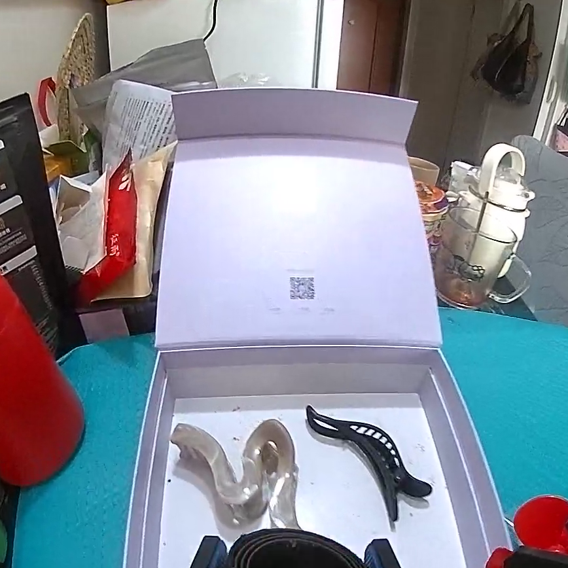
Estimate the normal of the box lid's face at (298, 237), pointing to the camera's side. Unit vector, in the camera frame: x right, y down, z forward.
x=0.05, y=-0.43, z=-0.90

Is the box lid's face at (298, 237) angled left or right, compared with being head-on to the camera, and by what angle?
6 degrees right

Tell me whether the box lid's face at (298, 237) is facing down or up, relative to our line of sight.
up

